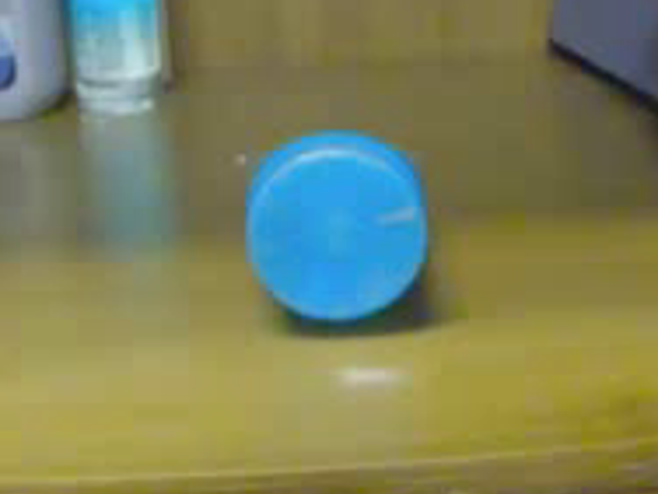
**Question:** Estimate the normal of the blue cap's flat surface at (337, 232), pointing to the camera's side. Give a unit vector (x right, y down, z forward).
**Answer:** x=0.00, y=0.11, z=-0.99

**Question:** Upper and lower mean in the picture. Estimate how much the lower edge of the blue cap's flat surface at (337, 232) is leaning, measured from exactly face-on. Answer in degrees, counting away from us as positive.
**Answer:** 6

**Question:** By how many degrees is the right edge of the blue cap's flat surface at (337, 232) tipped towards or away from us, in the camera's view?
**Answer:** 0 degrees

